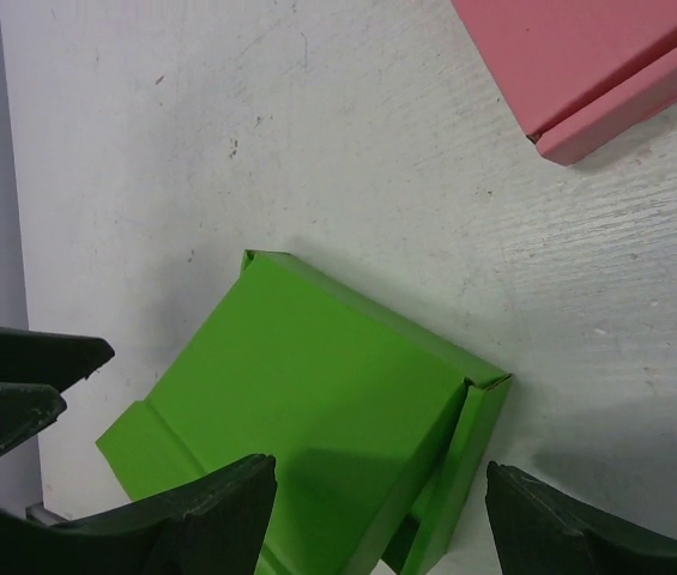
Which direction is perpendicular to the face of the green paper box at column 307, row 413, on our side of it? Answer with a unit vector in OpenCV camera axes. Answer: [-0.52, -0.42, -0.75]
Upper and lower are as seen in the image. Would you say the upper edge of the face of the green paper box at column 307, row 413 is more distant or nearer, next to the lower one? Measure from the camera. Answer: more distant
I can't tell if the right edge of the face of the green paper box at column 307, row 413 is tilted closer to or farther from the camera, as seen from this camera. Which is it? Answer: closer
